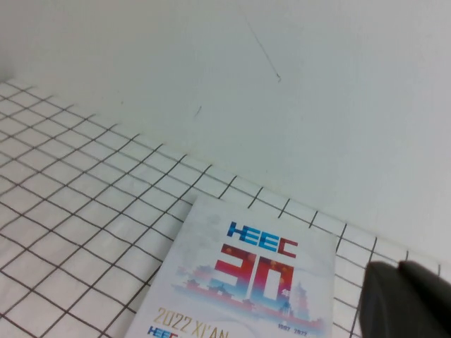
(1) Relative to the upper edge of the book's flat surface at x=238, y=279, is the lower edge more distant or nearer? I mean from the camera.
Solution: Nearer.
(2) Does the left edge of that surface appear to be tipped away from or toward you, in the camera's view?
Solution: Toward me.
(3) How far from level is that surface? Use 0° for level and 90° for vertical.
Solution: 2°.
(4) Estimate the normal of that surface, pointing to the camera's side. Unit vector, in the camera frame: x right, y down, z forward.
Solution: [0.20, -0.81, -0.56]
